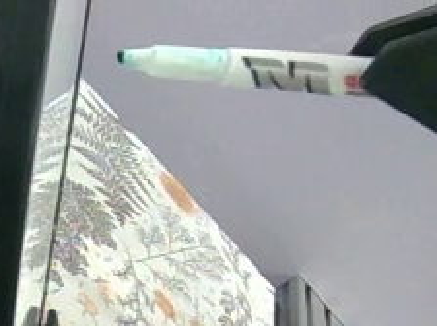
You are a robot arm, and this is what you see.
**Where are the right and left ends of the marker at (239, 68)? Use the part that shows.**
(369, 78) and (117, 59)

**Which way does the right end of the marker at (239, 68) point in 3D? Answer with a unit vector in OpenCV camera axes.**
(0.98, 0.12, 0.16)

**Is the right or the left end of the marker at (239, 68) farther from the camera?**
right

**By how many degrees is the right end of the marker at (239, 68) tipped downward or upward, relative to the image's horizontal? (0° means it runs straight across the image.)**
4° down

